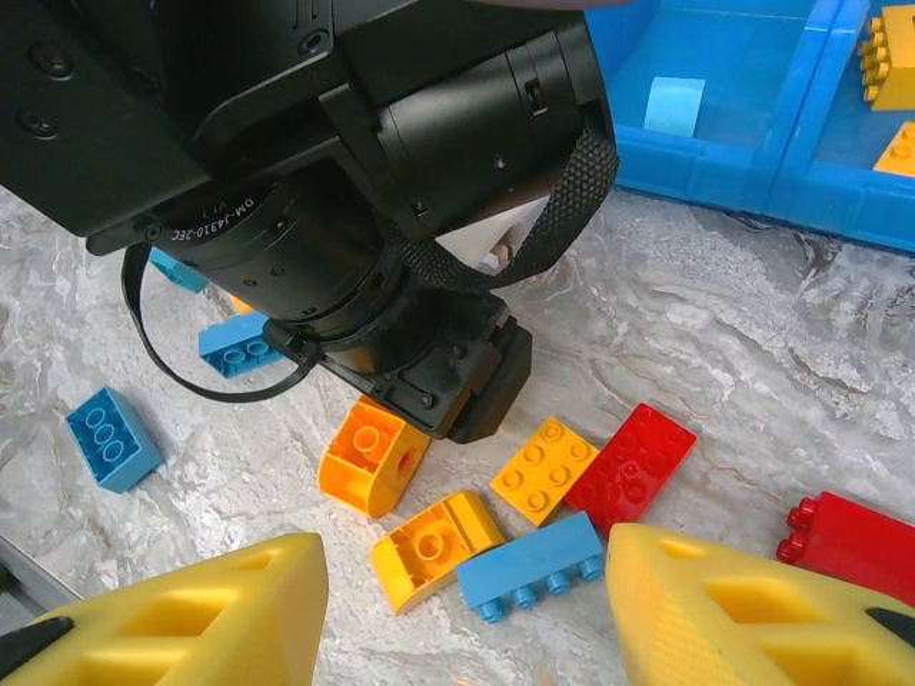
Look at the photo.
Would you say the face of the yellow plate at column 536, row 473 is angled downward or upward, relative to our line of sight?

upward

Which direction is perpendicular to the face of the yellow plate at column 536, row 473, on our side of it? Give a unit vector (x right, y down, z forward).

x=-0.23, y=-0.51, z=-0.83

